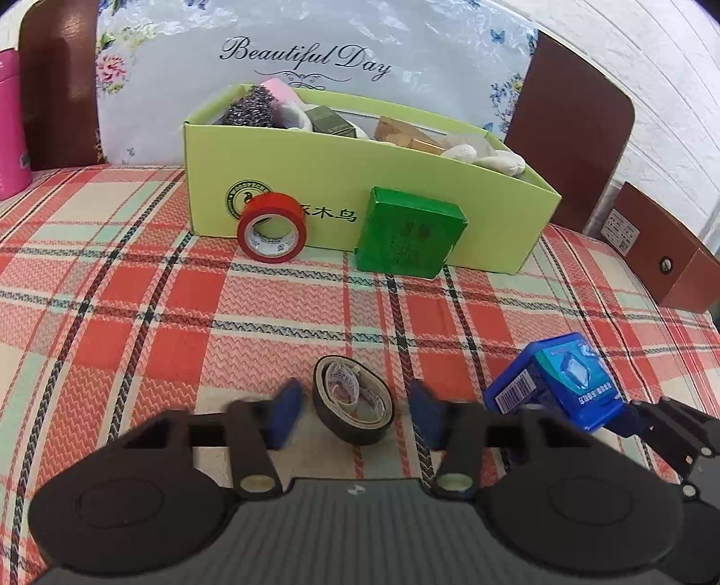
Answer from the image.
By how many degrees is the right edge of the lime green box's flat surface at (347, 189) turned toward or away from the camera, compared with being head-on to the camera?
away by 3°
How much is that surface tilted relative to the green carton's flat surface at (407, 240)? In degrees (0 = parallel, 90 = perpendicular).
2°
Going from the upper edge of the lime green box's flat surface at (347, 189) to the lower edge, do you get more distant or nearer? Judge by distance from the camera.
more distant
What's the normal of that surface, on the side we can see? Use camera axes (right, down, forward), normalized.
(0.07, 0.71, -0.70)
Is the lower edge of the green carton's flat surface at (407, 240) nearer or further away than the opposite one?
further away
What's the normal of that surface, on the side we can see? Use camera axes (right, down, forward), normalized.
(0.06, 0.73, -0.68)
